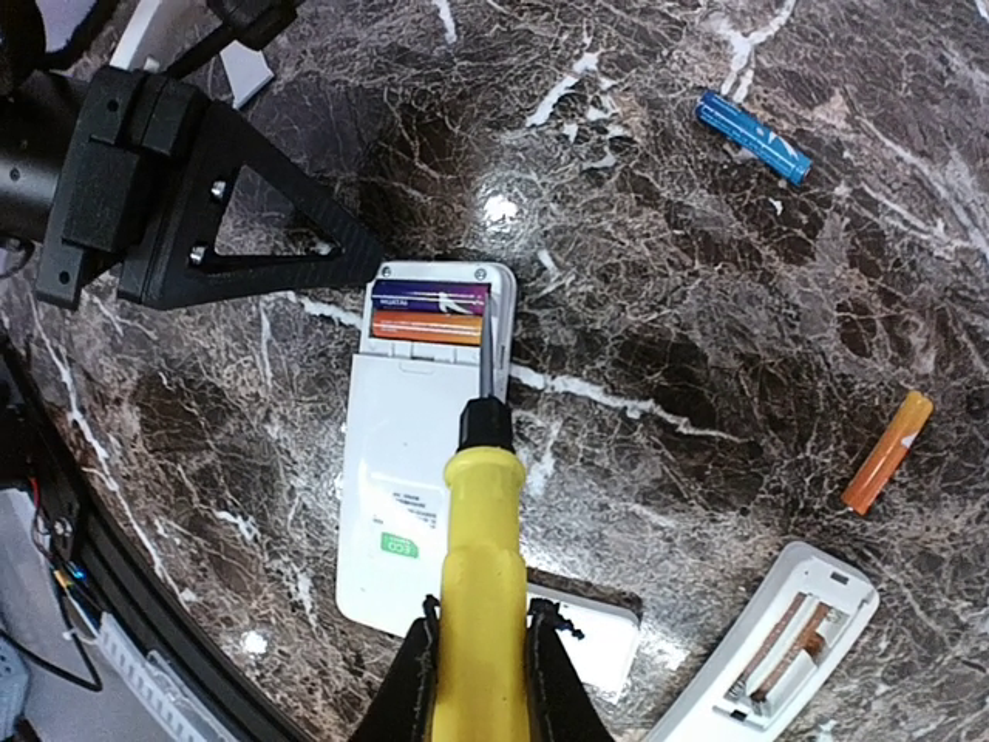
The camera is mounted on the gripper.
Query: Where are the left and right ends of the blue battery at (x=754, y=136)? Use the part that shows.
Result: (x=699, y=101) and (x=806, y=174)
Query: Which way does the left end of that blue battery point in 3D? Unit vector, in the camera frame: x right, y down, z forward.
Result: (-0.73, -0.63, 0.25)
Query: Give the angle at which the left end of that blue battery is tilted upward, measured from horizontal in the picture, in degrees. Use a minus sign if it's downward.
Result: 34
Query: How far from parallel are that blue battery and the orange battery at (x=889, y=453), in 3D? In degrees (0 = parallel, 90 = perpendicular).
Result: 84 degrees
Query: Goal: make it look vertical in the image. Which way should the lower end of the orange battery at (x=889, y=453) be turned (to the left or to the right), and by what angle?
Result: turn it right by 32 degrees
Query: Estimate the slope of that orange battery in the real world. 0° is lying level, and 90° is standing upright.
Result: 0 degrees
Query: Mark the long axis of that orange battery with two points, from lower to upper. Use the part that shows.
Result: (x=852, y=508) and (x=923, y=394)
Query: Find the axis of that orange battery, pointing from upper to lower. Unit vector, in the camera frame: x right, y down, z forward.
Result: (-0.52, 0.84, 0.19)
